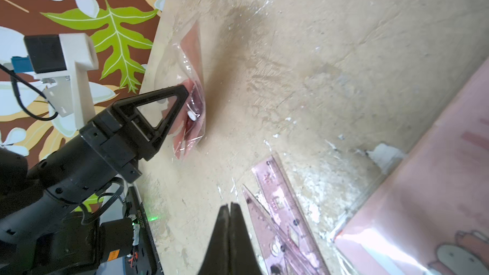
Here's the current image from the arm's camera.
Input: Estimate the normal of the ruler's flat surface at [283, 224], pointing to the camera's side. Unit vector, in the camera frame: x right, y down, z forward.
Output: (-0.66, -0.06, -0.74)
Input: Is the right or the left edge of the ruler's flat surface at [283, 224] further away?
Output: left
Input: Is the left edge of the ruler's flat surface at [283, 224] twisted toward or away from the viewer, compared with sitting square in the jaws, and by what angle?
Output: 47° away
